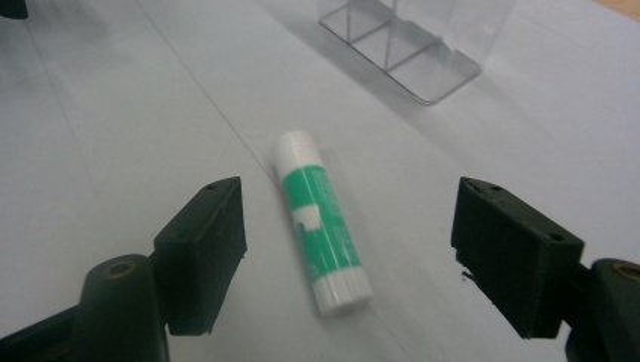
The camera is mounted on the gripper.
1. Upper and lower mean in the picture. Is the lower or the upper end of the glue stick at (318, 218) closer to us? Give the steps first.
Ends: upper (289, 132); lower (349, 309)
Axis, lower to upper (right, down, forward): [-0.30, -0.82, 0.48]
Result: lower
